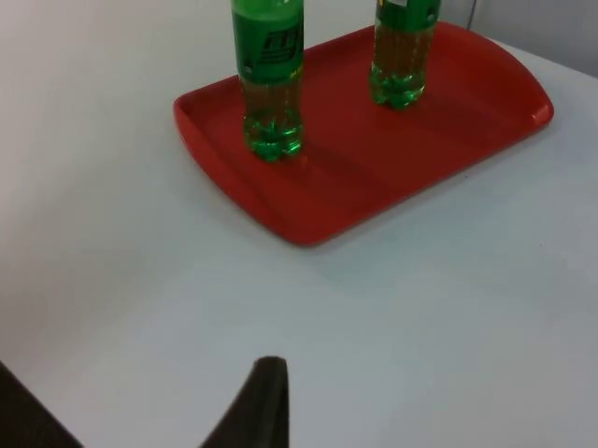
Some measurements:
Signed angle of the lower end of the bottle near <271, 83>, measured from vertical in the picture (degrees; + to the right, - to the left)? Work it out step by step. Ends: lower <274, 160>; upper <268, 0>
Result: 2
